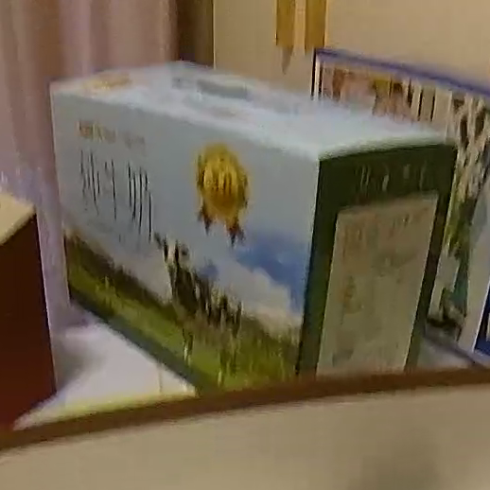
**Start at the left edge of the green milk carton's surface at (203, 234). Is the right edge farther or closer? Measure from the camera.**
closer

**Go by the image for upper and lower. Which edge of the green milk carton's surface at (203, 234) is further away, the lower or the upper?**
lower

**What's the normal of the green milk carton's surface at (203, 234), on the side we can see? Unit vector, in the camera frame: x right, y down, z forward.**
x=-0.74, y=0.23, z=-0.63

